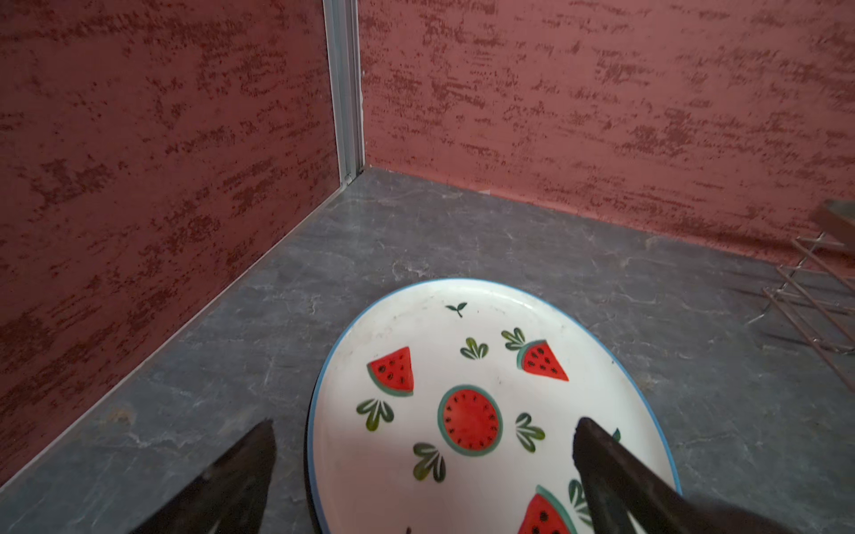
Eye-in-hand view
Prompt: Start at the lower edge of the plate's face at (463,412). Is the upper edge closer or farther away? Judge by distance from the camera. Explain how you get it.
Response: Normal (right, down, forward): x=0.13, y=-0.76, z=-0.64
Result: Farther away

